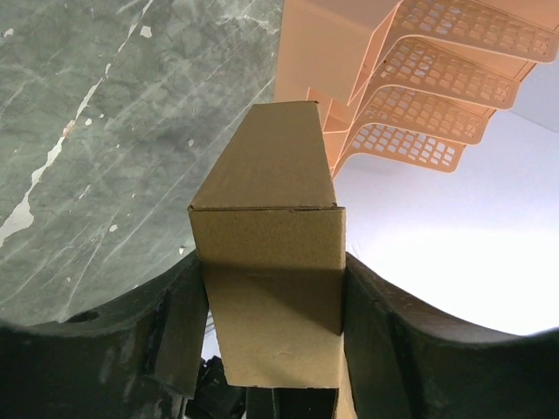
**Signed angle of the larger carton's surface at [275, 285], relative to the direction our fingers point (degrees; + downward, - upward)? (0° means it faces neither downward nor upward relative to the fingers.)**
-21

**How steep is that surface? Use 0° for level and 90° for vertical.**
71°

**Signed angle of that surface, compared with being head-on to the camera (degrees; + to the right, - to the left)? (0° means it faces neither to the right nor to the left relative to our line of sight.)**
-7

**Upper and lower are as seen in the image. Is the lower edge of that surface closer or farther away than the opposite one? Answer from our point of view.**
farther away

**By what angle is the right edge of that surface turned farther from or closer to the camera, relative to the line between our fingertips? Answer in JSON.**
{"direction": "closer", "degrees": 4}

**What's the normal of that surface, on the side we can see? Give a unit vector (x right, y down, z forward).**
x=-0.08, y=0.47, z=-0.88

